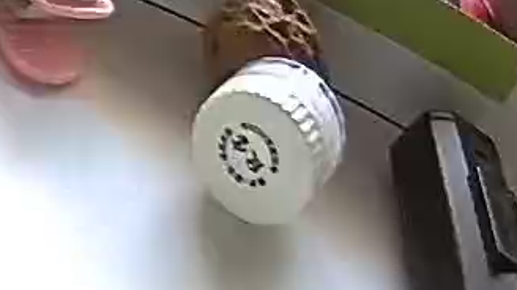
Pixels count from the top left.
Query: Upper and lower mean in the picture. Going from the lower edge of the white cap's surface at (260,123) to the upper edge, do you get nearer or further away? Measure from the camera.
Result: nearer
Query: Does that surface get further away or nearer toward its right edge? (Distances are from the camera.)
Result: nearer
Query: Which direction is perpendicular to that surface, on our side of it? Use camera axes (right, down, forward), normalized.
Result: [-0.38, 0.34, -0.86]
